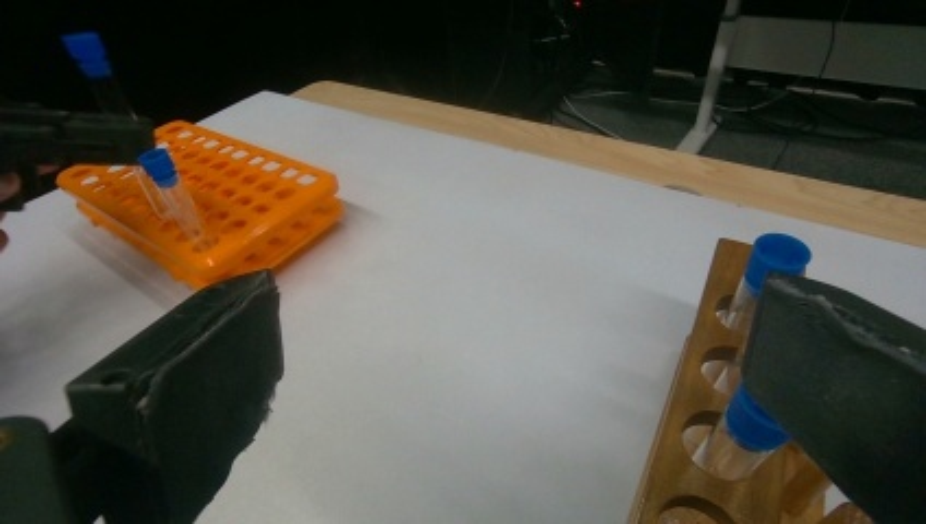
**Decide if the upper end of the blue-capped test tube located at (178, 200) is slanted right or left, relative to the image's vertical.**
Left

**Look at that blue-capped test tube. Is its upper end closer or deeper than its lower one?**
Closer

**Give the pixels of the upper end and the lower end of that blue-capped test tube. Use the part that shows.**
(151, 149) and (202, 248)

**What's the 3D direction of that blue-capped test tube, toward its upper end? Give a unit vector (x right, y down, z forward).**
x=0.05, y=-0.67, z=-0.74

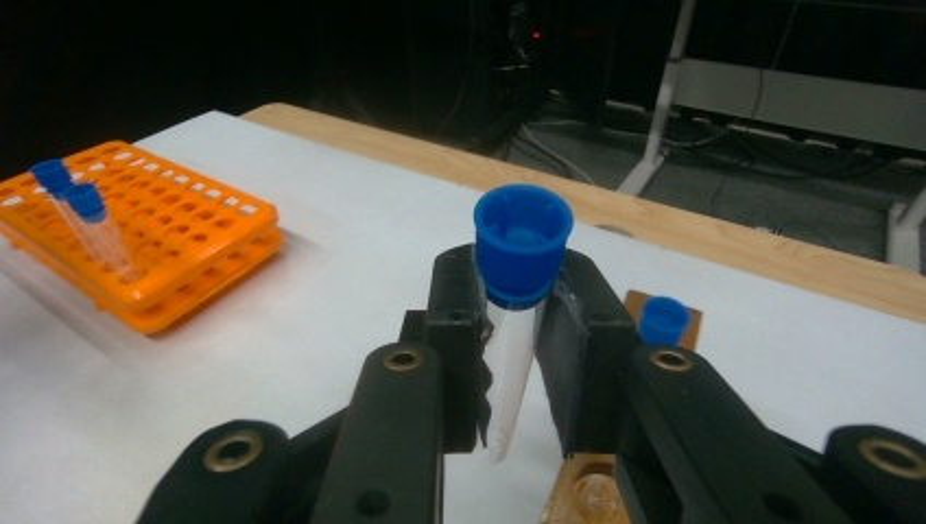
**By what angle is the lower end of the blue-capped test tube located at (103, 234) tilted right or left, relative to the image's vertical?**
Right by 28°

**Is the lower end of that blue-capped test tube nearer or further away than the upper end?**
Further away

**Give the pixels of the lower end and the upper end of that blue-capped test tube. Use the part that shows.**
(129, 282) and (76, 184)

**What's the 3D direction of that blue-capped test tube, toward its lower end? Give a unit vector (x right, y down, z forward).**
x=-0.17, y=0.67, z=0.72

